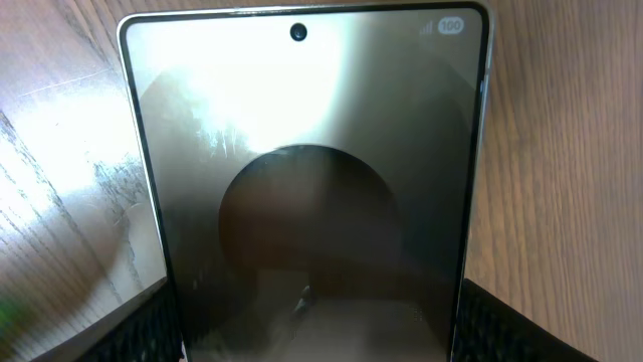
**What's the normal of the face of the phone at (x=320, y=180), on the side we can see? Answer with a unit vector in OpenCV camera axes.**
(-0.04, 0.31, -0.95)

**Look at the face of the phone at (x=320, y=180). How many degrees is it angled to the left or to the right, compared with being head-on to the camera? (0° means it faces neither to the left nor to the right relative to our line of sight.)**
2° left

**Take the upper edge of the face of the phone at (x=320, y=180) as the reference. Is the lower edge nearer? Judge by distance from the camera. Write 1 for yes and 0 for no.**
0

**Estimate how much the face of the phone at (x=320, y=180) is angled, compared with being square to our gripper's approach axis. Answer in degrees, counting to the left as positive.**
2

